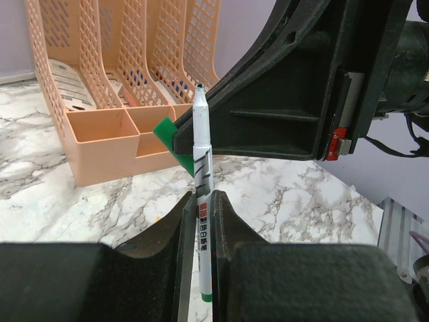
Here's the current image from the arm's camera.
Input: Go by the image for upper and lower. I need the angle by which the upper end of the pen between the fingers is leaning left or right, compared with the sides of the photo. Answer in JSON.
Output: {"direction": "left", "degrees": 1}
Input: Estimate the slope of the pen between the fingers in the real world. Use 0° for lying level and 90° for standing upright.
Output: 54°.
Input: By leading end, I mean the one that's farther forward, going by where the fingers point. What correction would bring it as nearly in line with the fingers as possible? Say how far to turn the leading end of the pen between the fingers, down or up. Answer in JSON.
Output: {"turn": "down", "degrees": 54}
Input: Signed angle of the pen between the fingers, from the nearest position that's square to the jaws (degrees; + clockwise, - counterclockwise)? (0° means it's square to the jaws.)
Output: -1
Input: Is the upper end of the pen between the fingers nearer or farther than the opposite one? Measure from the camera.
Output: Nearer.
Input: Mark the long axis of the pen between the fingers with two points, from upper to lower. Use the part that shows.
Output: (200, 84) and (206, 301)
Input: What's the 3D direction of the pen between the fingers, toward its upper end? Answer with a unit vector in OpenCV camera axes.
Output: [-0.01, -0.97, -0.22]
